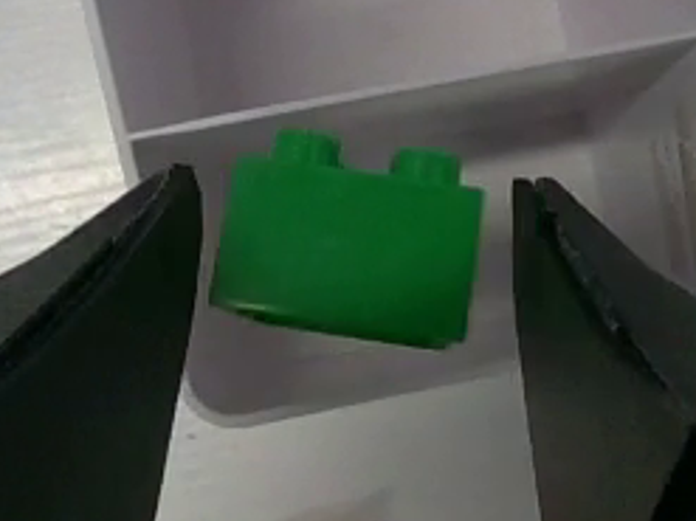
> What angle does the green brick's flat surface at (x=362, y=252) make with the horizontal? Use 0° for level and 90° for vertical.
8 deg
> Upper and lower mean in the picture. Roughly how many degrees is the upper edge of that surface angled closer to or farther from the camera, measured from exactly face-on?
0 deg
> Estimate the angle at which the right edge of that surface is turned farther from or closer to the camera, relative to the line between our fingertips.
Closer to the camera by 6 deg
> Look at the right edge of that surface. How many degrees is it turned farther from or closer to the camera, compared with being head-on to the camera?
Closer to the camera by 8 deg
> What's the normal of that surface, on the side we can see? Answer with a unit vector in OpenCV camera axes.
x=-0.15, y=0.01, z=-0.99
